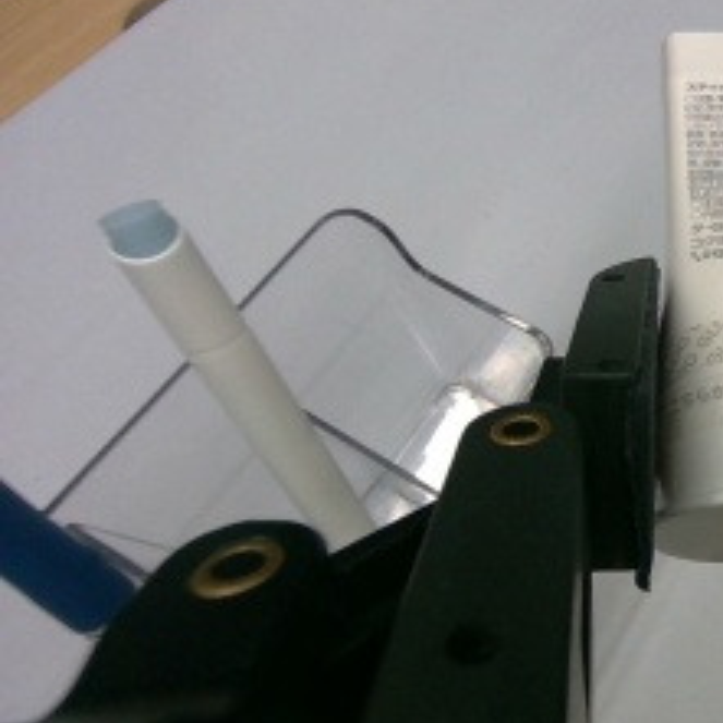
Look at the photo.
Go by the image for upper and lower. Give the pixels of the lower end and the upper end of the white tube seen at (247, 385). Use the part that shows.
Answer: (358, 539) and (120, 209)
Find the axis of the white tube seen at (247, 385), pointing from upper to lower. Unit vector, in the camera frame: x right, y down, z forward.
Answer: (0.40, 0.77, 0.49)
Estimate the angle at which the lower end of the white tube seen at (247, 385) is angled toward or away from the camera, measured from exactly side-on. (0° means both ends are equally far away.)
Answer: away by 29 degrees
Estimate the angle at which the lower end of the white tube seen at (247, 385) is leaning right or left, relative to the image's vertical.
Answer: right by 36 degrees
